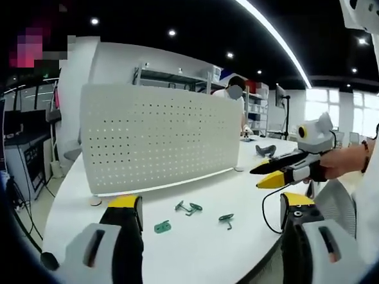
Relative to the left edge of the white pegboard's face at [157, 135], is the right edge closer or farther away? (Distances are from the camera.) Farther away.
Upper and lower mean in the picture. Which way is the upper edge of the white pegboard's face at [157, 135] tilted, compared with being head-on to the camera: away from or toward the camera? Toward.
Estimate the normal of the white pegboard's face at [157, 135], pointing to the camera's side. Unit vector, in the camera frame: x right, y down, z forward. (0.51, 0.19, -0.84)
